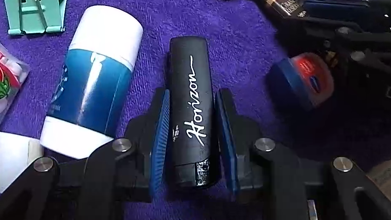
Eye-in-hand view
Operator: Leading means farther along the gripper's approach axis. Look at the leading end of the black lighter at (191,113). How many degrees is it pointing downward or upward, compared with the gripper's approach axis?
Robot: Upward by 40 degrees.
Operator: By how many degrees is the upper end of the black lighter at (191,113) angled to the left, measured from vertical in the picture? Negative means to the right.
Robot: 2
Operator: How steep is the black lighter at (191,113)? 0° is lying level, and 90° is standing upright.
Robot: 4 degrees.
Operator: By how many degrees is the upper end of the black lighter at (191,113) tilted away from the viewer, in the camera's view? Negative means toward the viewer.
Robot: 18
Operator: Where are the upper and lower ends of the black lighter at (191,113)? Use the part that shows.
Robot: (188,36) and (194,189)
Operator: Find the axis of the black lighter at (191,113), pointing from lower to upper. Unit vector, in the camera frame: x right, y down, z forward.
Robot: (-0.05, -0.96, 0.29)
